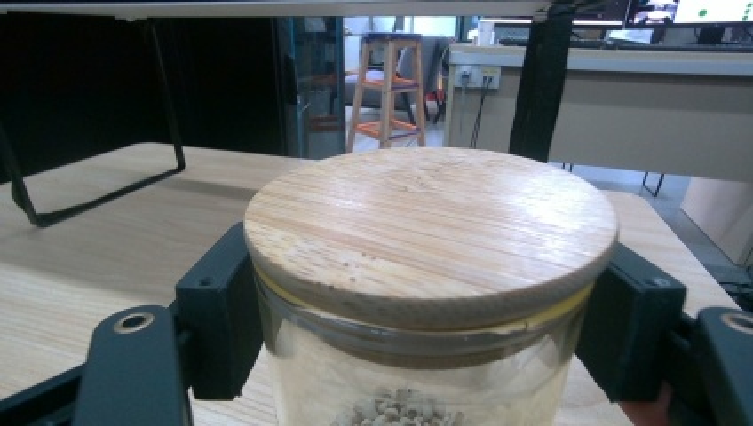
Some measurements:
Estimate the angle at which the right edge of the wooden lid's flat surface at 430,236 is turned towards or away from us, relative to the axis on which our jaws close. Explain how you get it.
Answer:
Normal (right, down, forward): (-0.02, -0.88, -0.47)
Line between the fingertips: (1.00, 0.01, 0.01)
Result: 1° towards
